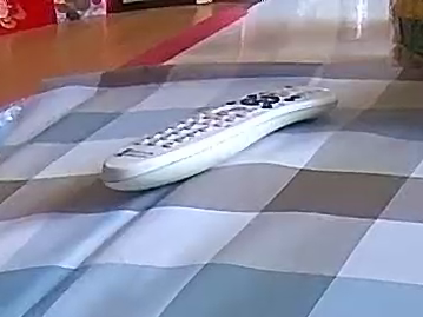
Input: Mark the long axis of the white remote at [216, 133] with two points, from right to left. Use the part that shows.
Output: [332, 88] and [105, 186]
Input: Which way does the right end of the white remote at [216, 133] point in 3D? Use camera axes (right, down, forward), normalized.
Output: [0.69, -0.31, 0.66]
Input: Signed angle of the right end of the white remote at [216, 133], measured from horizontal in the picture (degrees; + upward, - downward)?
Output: 23
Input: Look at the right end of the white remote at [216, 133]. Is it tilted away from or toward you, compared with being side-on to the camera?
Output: Away
